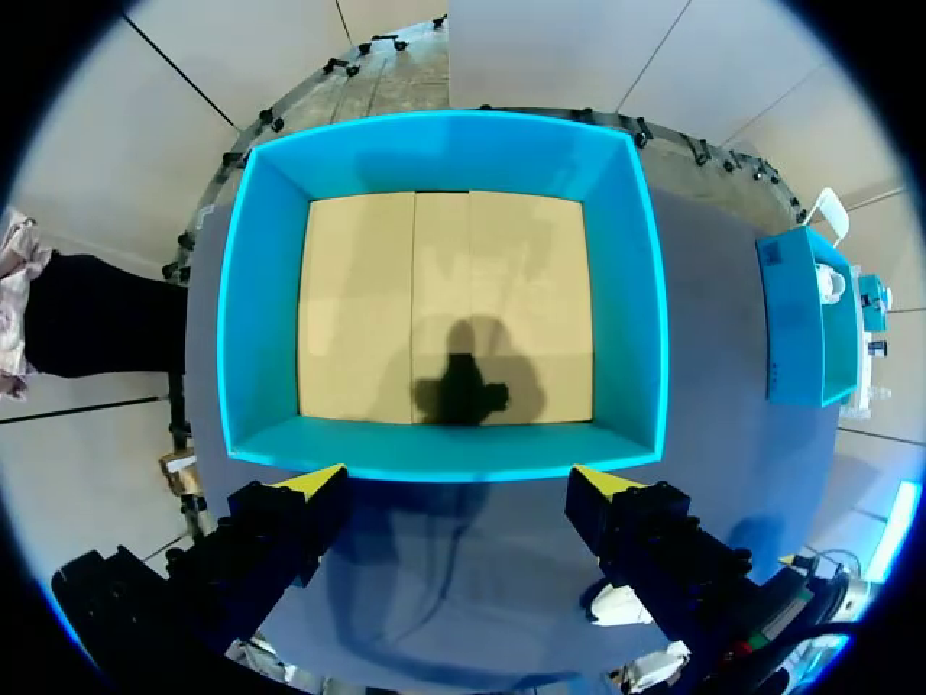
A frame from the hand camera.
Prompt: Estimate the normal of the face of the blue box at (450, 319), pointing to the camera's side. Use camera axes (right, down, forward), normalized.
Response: (0.01, -0.02, -1.00)

